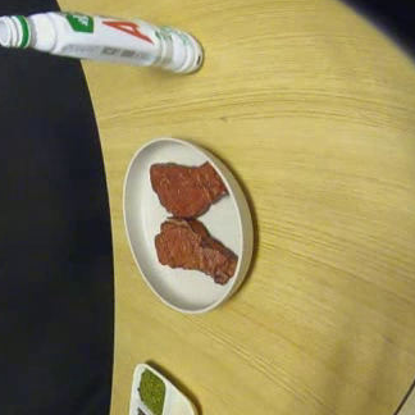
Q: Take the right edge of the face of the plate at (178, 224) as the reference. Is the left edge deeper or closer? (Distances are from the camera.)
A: deeper
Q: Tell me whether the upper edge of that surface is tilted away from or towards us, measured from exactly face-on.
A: towards
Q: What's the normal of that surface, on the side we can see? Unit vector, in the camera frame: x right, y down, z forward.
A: [-0.74, 0.10, -0.66]
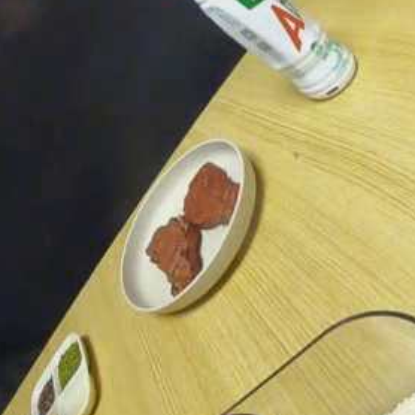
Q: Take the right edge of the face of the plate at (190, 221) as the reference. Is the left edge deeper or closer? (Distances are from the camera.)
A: deeper
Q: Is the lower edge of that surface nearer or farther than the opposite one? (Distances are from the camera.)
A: nearer
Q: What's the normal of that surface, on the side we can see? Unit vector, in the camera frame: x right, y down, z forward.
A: [-0.75, -0.40, -0.53]
